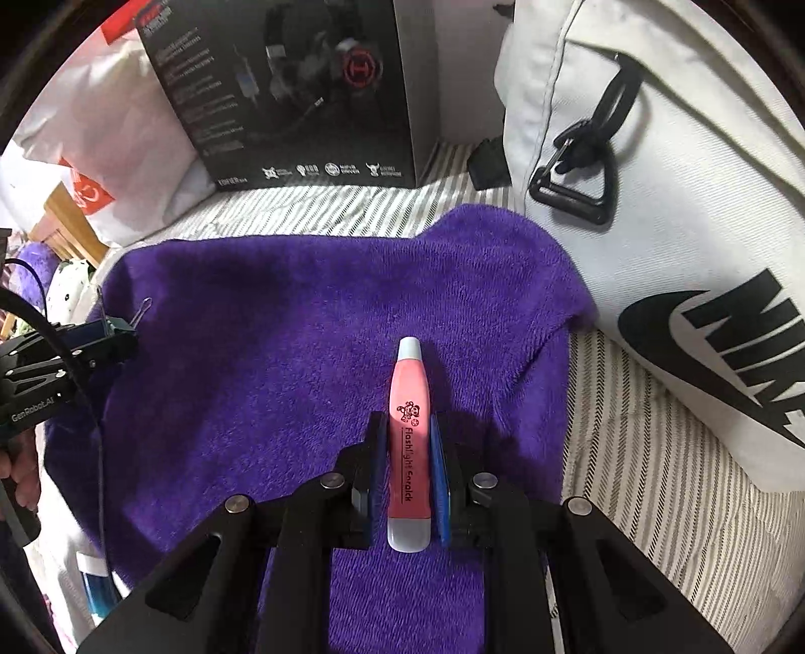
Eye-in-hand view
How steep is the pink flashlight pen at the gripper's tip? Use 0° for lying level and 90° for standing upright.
1 degree
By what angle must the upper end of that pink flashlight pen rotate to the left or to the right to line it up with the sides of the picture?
0 degrees
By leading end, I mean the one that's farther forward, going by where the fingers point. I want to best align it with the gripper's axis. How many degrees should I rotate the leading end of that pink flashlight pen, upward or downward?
turn it downward by 47 degrees
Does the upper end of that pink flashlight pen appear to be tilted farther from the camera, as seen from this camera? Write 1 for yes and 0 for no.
1
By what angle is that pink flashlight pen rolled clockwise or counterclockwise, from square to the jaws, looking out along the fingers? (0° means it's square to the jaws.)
0 degrees
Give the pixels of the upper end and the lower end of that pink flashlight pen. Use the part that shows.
(410, 337) and (409, 552)
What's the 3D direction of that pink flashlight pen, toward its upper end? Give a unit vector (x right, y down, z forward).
(0.01, -0.86, 0.52)
